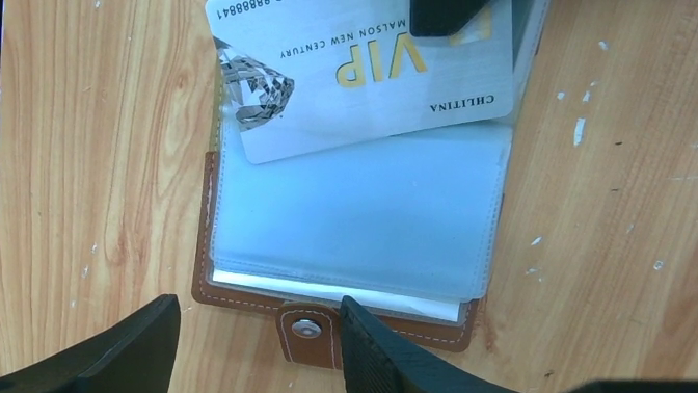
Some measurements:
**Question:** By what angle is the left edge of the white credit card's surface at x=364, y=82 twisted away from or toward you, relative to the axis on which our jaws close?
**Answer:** away by 9 deg

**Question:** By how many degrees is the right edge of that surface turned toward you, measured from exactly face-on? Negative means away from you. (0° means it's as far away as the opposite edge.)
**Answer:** -2

